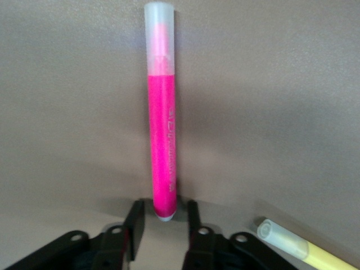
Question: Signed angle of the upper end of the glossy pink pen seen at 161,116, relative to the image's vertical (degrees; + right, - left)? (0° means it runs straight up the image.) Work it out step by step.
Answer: Ends: upper 159,2; lower 164,220
Result: -1

